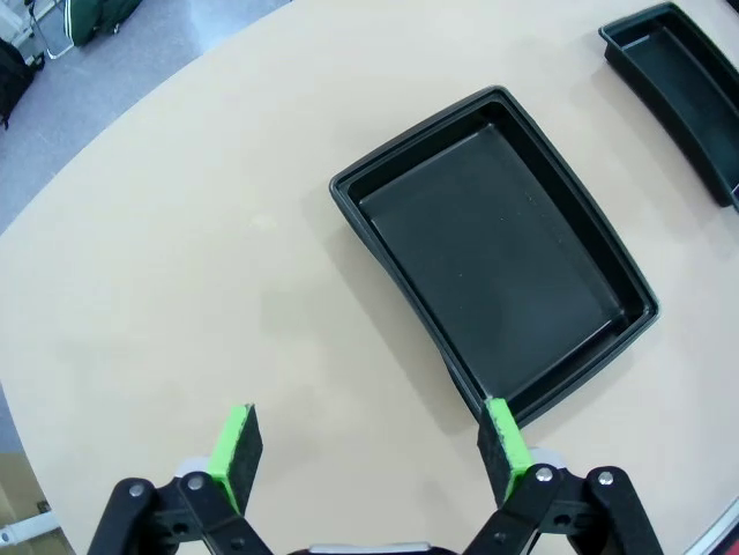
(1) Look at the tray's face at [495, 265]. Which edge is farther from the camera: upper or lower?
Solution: the upper edge
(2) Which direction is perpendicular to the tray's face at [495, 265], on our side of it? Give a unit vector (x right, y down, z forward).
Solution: [-0.10, -0.17, -0.98]
